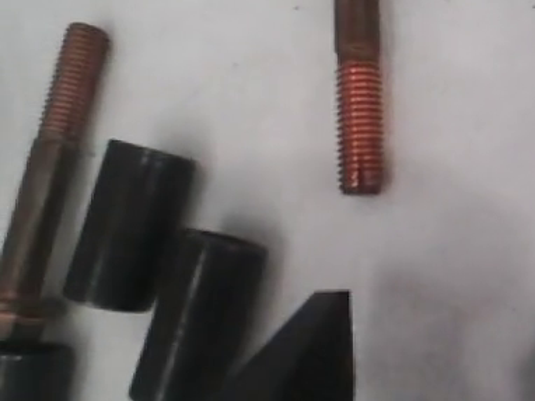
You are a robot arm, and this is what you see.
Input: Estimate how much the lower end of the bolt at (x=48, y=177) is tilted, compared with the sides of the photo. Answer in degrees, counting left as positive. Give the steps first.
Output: Ends: lower (x=3, y=338); upper (x=89, y=25)
Result: 15
